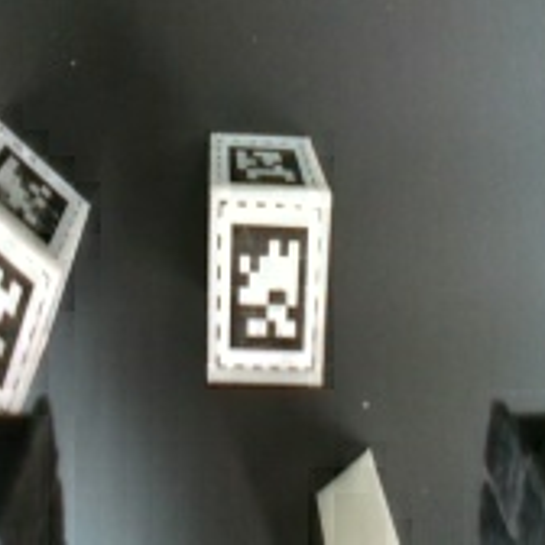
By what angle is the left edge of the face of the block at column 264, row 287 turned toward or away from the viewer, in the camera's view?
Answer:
Toward the viewer by 5°.
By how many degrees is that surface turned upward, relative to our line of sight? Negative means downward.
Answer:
-23
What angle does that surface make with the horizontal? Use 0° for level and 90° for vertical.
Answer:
1°.
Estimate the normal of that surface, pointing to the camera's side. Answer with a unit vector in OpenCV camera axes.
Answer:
(0.10, 0.38, -0.92)
